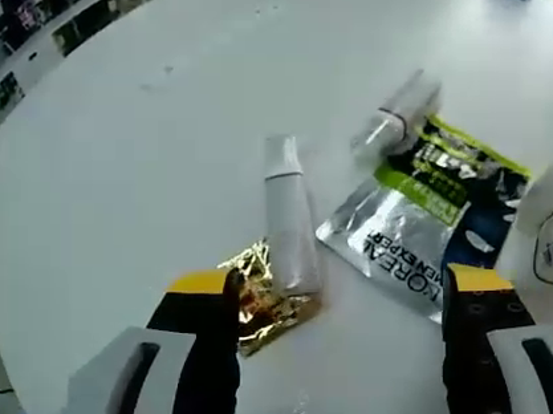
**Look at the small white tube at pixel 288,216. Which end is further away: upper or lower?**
upper

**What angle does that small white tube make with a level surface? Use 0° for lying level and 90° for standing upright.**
2 deg

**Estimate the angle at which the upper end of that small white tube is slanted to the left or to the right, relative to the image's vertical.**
left by 7 deg

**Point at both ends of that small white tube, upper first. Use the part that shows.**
280,136 and 299,295

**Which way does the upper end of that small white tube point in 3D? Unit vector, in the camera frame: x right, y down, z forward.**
(-0.07, -0.85, 0.53)

